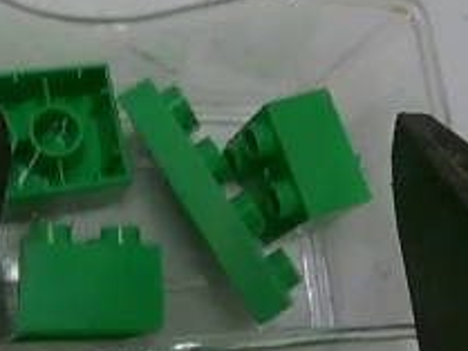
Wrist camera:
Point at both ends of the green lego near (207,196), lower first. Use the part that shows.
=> (276,314) and (140,82)
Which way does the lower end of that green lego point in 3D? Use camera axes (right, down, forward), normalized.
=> x=0.51, y=0.85, z=-0.14
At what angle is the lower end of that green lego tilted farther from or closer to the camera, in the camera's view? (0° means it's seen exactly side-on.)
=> 8° closer
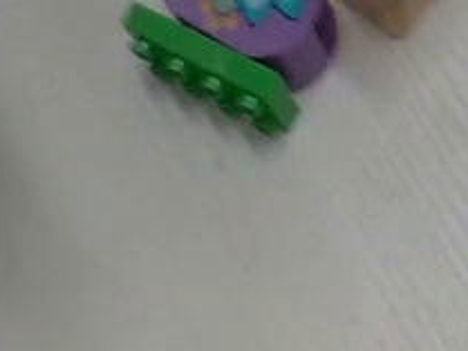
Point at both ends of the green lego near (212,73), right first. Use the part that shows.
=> (297,115) and (122,28)
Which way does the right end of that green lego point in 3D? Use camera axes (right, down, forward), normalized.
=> x=0.84, y=0.40, z=-0.37
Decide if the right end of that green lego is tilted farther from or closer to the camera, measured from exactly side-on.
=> Closer
